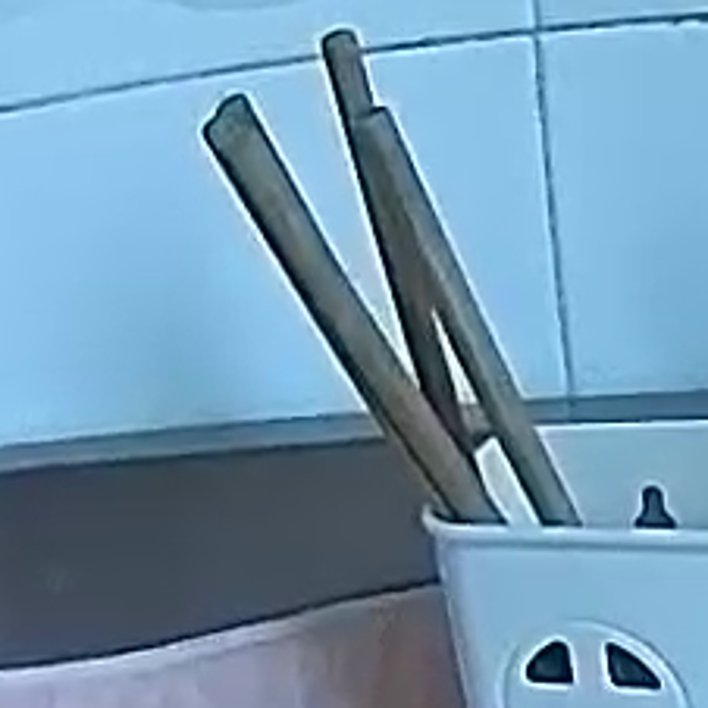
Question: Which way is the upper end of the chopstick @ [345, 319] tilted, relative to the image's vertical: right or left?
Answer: Left

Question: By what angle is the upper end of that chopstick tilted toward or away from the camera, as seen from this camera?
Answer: 15 degrees toward

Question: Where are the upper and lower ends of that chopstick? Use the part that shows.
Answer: [213, 106] and [482, 530]

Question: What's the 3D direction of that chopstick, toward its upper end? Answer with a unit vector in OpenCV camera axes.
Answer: x=-0.54, y=-0.80, z=-0.28

